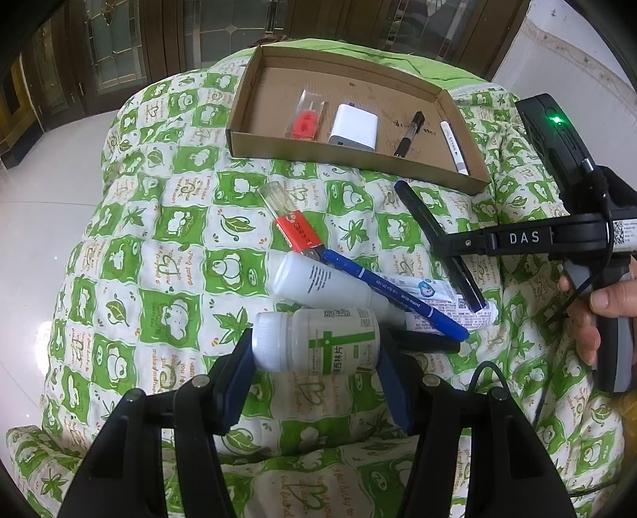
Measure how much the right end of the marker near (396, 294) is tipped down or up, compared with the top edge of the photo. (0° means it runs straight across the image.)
down by 31°

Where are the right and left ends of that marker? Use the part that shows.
(467, 337) and (323, 252)

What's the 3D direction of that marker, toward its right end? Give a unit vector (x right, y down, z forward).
[0.87, 0.49, -0.01]

